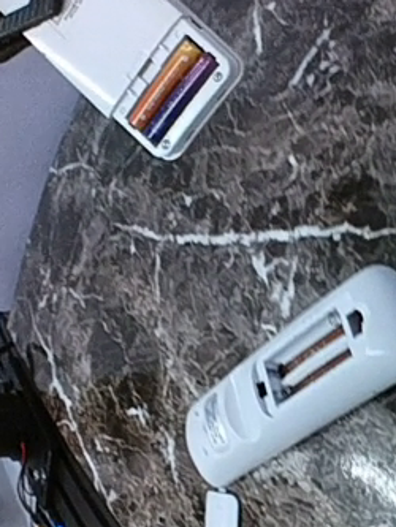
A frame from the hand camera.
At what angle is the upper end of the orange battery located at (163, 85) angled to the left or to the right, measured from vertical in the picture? Right by 37 deg
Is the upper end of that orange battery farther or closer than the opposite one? Closer
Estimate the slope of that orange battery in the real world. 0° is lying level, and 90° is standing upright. 0 deg
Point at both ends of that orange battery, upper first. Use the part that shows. (195, 44) and (133, 127)
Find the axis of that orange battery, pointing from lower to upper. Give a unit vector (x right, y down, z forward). (0.53, -0.66, -0.53)
